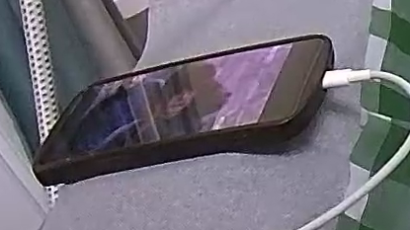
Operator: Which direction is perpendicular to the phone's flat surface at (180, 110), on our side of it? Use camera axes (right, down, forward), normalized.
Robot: x=-0.38, y=-0.78, z=-0.50
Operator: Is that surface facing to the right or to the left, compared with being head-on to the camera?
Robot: Left.
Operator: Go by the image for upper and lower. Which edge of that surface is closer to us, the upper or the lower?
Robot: Lower.
